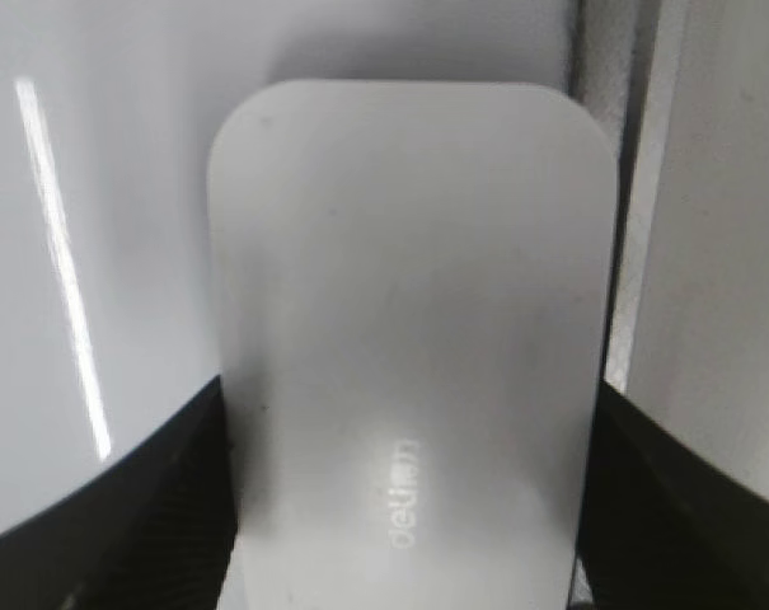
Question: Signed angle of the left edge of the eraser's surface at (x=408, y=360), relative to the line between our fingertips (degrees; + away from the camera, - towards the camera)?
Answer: 4

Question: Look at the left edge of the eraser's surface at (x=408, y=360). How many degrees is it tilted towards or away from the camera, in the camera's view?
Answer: 3 degrees away from the camera

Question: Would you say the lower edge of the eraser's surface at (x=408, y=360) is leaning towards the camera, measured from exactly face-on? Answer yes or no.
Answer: No

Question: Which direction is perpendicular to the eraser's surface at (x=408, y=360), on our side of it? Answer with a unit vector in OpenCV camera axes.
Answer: (-0.08, 0.32, -0.94)

